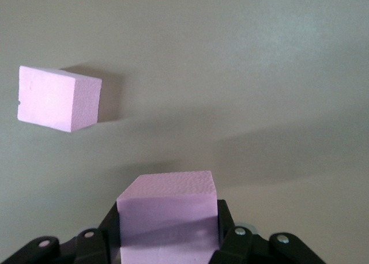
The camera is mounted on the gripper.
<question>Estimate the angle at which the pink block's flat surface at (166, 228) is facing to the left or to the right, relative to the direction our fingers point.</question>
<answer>4° to the left.</answer>
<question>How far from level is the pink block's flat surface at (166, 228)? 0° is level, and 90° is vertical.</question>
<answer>7°.</answer>
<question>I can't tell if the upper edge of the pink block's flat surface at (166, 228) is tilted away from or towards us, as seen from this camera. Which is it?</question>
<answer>Towards us.</answer>
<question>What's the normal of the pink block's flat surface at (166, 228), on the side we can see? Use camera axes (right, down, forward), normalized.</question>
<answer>[-0.07, 0.08, -0.99]</answer>
